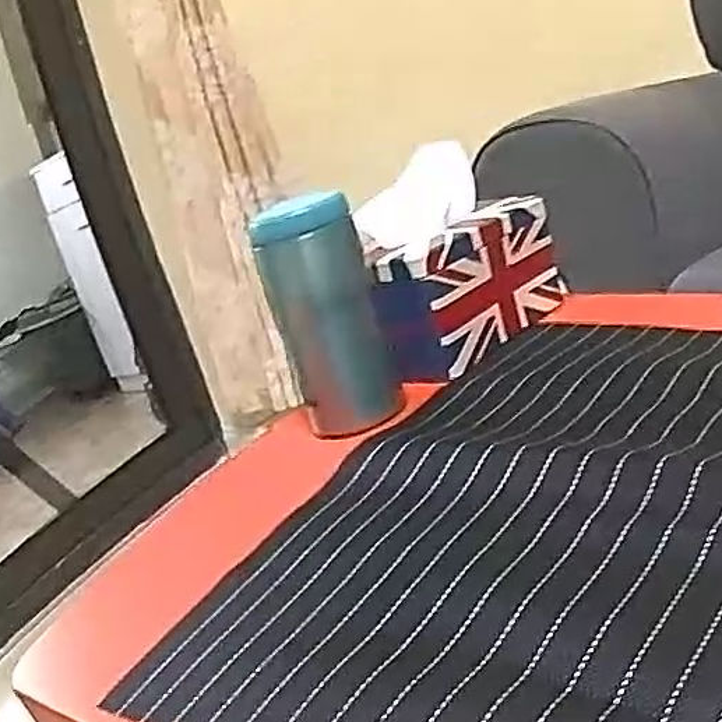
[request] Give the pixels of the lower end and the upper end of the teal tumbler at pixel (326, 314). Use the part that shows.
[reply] (359, 431) and (295, 197)
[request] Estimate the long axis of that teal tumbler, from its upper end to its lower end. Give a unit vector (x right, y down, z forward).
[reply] [0.26, 0.92, 0.30]
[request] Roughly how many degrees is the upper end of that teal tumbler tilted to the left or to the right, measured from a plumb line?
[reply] 2° right
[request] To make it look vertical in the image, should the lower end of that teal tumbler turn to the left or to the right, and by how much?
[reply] turn it 15° left
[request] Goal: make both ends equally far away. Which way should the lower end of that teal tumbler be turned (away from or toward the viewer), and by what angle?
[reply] turn it 14° toward the viewer
